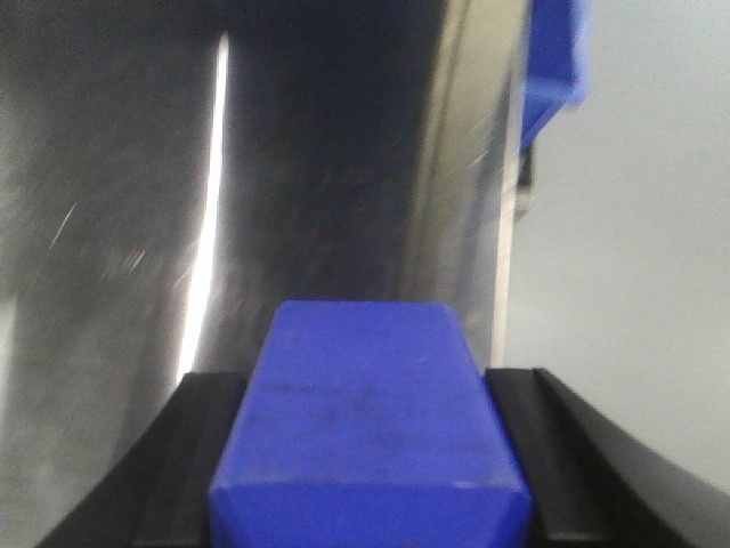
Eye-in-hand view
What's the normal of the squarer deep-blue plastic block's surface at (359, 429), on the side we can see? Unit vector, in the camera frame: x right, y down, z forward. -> (0.02, -0.95, -0.31)
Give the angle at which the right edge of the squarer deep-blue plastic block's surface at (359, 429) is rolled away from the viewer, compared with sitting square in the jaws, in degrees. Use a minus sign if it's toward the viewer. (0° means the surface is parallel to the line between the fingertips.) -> 0
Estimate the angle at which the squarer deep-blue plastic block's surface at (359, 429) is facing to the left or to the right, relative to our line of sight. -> 1° to the right
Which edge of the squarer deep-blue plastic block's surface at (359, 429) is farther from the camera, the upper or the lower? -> The upper edge
